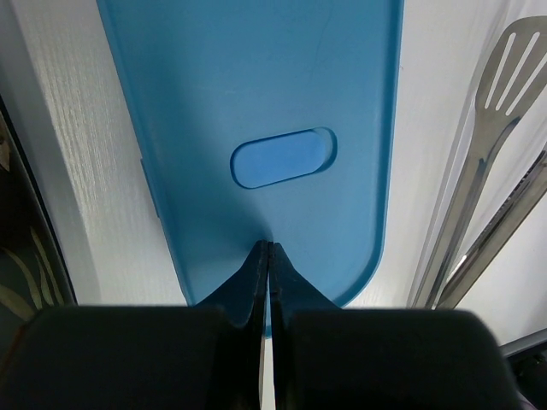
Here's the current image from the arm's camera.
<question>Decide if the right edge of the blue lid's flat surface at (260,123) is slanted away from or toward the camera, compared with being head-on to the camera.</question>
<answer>away from the camera</answer>
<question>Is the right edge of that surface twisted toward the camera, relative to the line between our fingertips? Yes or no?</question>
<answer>no</answer>
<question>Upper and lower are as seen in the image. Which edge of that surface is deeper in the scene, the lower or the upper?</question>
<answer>the lower edge</answer>
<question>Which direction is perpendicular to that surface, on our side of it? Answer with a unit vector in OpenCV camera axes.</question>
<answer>x=0.35, y=0.43, z=-0.83</answer>
